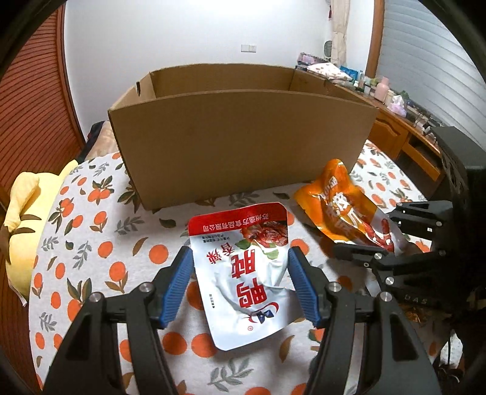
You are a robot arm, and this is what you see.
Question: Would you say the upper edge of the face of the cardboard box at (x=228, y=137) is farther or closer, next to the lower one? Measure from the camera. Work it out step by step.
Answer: Normal (right, down, forward): [0.30, 0.74, -0.60]
Result: closer

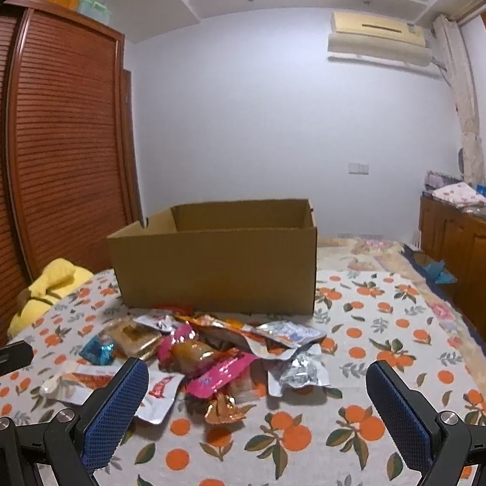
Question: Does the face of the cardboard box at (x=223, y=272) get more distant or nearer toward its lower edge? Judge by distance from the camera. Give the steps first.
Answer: Normal (right, down, forward): [-0.19, 0.35, -0.92]
Result: more distant

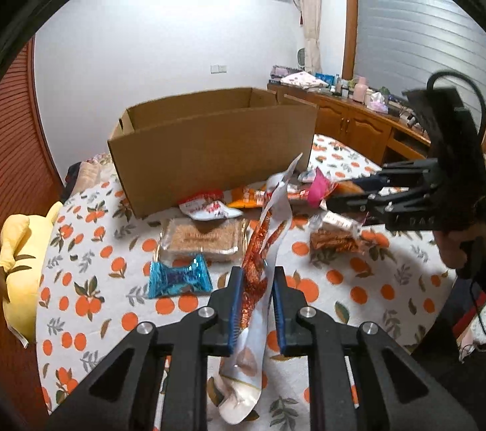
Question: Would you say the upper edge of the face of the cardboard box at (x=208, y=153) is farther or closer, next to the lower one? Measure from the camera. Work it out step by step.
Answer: Normal (right, down, forward): [0.43, 0.64, -0.64]
Result: closer

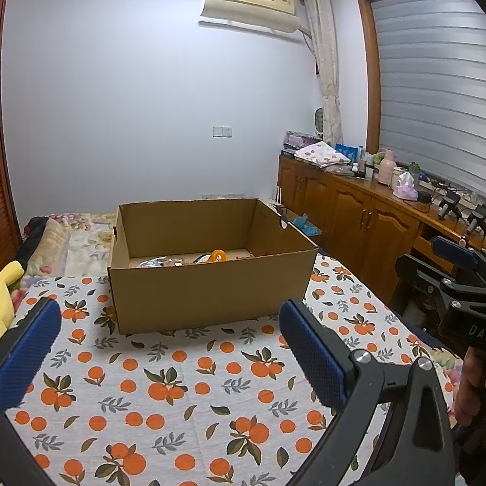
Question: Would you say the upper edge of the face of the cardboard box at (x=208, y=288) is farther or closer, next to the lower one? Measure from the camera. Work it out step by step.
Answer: Normal (right, down, forward): [0.37, 0.51, -0.78]
Result: closer

